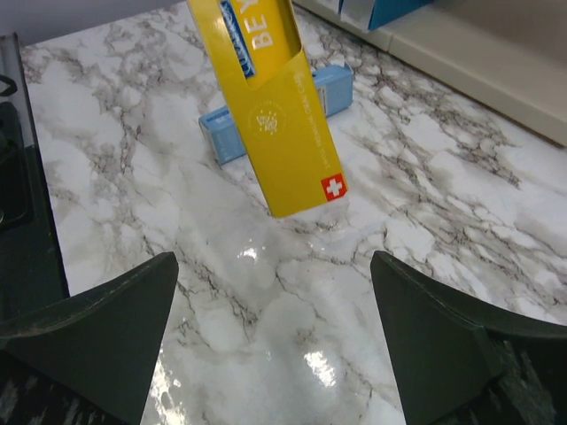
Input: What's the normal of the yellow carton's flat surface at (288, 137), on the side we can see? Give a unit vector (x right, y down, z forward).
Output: (-0.07, 0.26, -0.96)
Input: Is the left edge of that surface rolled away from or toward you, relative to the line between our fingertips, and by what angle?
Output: Away from me by 4°
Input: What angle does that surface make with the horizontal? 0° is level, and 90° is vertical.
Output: 51°
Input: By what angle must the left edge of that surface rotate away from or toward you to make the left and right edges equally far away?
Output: Turn it toward me by 3°
